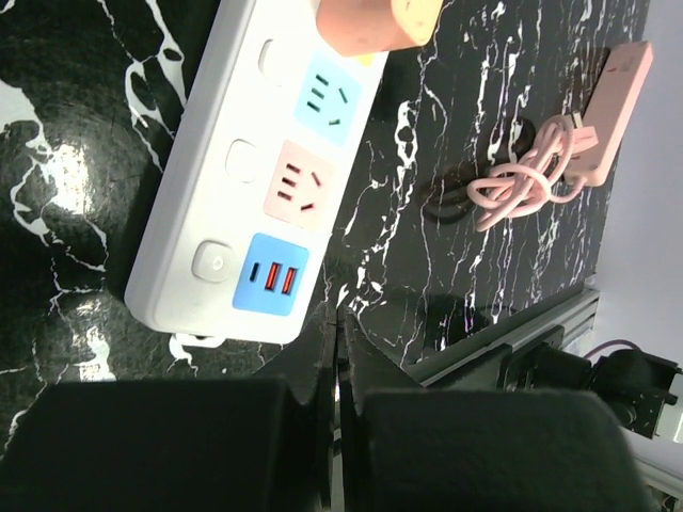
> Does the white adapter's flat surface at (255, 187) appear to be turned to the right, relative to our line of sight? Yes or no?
yes
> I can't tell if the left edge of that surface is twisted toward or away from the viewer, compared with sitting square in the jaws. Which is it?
toward
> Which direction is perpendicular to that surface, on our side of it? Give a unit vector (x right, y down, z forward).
x=0.69, y=0.20, z=-0.69
